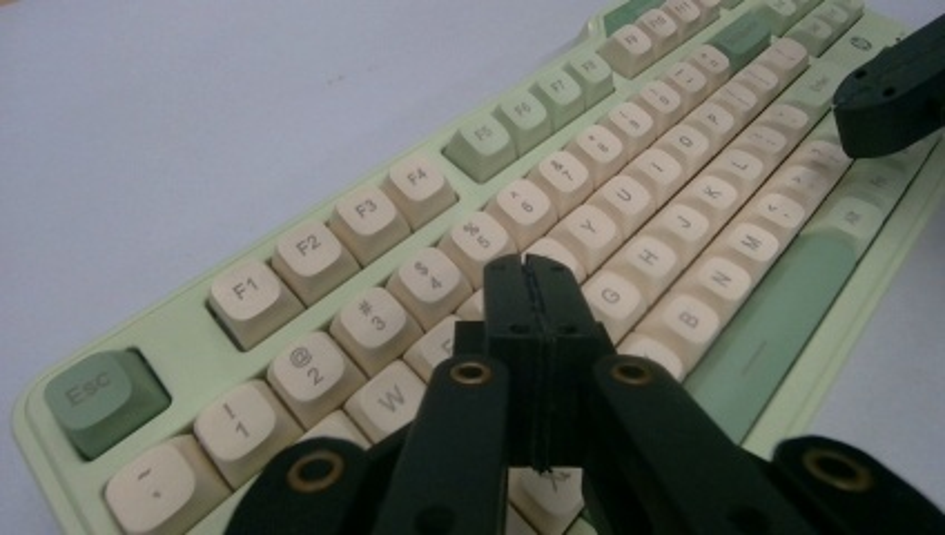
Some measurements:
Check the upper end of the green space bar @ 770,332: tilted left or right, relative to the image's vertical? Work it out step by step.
Ends: upper 837,235; lower 708,423
Result: Right
